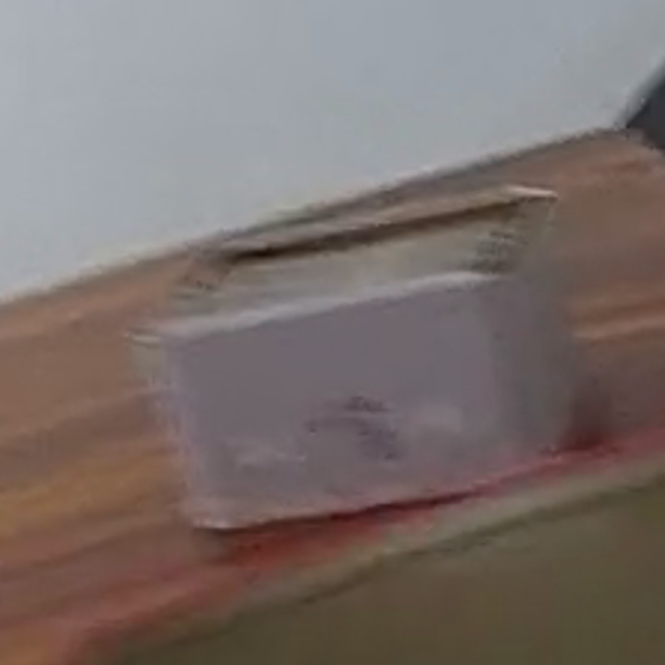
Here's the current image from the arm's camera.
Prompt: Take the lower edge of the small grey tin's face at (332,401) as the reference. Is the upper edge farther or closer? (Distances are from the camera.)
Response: closer

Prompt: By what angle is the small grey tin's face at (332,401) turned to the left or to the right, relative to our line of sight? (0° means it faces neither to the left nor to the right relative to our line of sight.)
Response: left by 16 degrees

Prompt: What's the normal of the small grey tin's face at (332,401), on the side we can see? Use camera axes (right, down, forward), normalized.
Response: x=-0.26, y=0.34, z=-0.91

